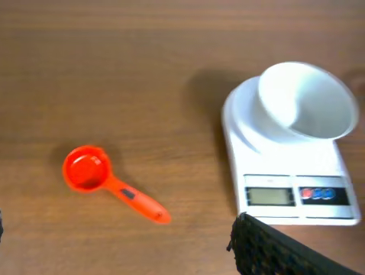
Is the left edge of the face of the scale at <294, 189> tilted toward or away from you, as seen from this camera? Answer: toward
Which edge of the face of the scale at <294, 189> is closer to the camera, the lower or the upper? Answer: lower
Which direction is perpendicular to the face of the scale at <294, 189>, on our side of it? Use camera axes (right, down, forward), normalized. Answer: (0.27, -0.35, -0.90)
